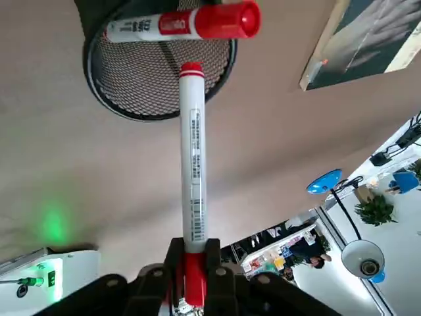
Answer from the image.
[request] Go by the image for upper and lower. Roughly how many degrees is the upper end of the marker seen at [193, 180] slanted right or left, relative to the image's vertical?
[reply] left by 2°
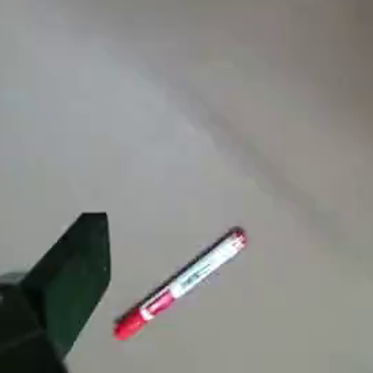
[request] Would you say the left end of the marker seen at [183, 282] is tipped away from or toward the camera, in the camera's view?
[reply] away
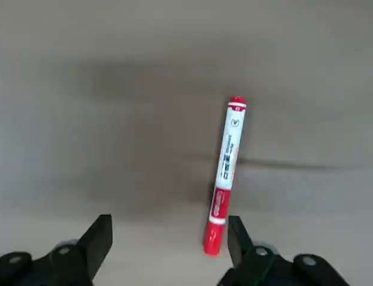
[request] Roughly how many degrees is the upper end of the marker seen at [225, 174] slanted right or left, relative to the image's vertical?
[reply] right by 10°
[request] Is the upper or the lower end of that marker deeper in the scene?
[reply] lower
